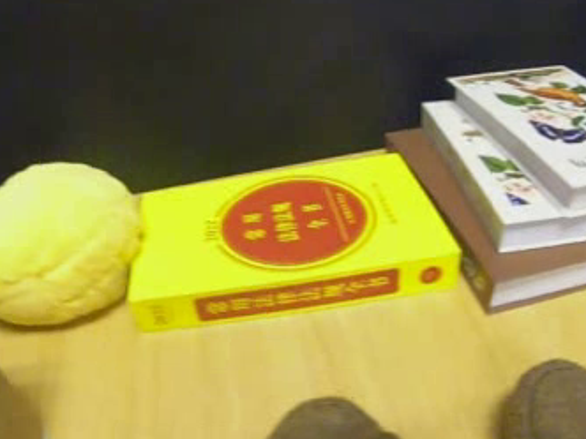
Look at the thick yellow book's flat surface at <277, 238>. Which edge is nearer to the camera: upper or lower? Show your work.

Normal (right, down, forward): x=-0.08, y=-0.79, z=-0.60
Result: lower

